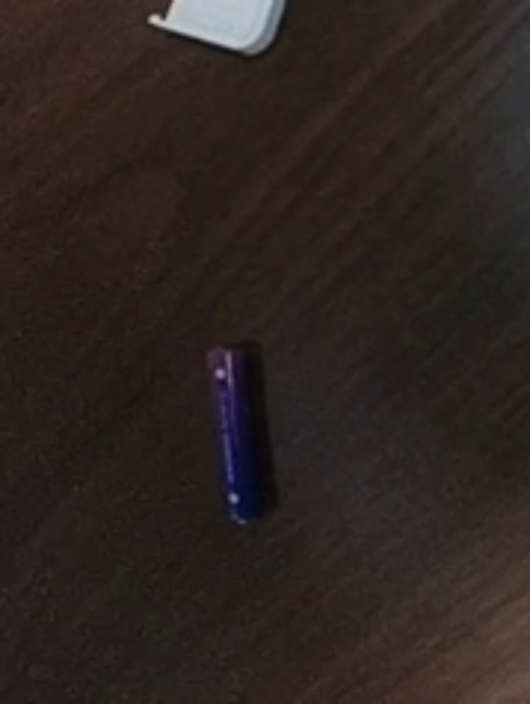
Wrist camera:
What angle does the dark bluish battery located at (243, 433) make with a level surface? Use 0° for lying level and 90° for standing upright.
1 degree.
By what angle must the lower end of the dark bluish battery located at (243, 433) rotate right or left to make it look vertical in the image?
Turn it left by 7 degrees.
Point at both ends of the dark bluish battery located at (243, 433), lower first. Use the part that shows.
(255, 521) and (234, 344)
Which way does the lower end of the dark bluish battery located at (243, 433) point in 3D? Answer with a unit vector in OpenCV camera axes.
(0.06, 1.00, -0.01)
